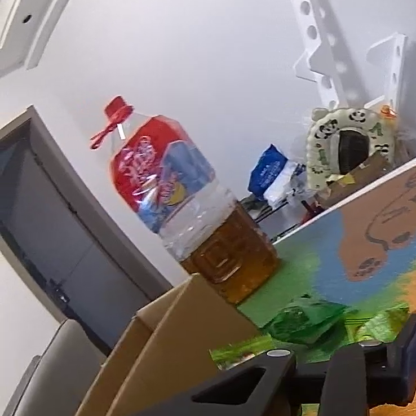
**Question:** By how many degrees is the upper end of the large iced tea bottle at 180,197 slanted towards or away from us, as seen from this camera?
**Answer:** 0 degrees

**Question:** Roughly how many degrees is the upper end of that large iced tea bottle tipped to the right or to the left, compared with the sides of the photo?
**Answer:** left by 39 degrees

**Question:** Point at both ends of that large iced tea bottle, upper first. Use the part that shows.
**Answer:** 110,101 and 260,286

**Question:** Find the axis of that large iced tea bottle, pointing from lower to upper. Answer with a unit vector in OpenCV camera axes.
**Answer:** [-0.67, -0.74, -0.06]

